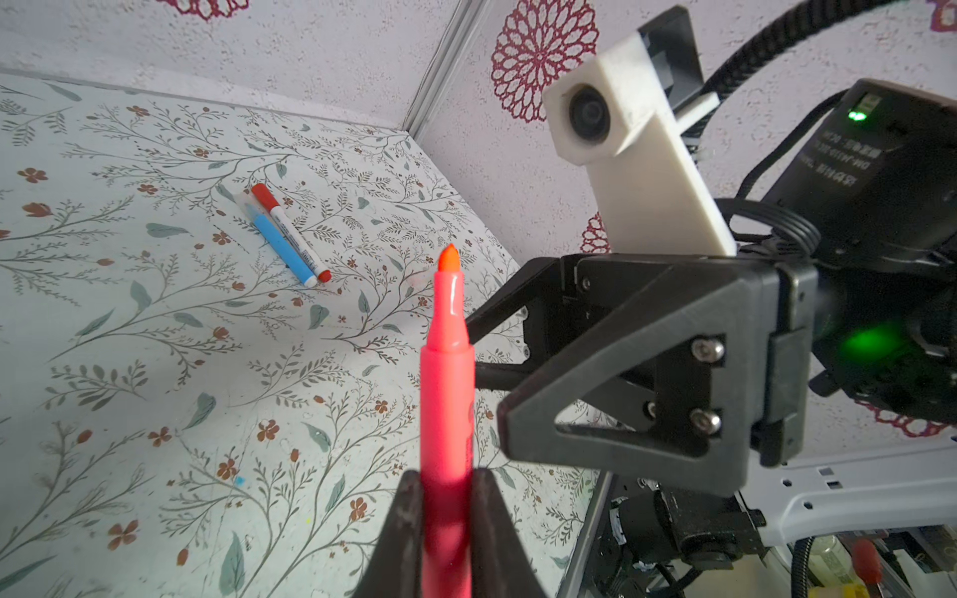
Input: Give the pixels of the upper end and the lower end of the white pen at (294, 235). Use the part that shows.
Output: (255, 184) and (328, 281)
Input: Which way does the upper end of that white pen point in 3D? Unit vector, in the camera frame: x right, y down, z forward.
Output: [-0.66, -0.74, 0.13]
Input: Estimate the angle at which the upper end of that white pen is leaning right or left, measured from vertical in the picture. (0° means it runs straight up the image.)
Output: 37 degrees left
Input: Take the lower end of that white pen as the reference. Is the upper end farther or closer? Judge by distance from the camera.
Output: farther
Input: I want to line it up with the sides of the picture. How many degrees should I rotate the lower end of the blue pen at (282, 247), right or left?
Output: turn it 40 degrees left
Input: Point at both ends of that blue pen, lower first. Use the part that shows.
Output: (314, 286) and (246, 204)
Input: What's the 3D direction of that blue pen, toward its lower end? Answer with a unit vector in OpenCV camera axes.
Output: [0.69, 0.72, -0.07]
